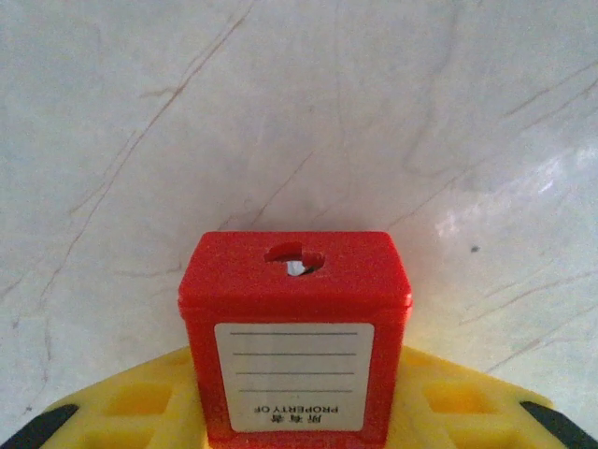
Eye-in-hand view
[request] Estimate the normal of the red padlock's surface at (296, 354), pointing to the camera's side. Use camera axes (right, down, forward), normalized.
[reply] [-0.01, 0.42, -0.91]
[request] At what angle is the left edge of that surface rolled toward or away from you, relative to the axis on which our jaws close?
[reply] 1 deg away from me
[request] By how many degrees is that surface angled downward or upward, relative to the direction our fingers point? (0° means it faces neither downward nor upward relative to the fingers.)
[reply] 1 deg upward
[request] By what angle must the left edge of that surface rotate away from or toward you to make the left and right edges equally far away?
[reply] Turn it 1 deg toward me
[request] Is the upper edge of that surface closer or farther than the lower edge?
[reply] Closer
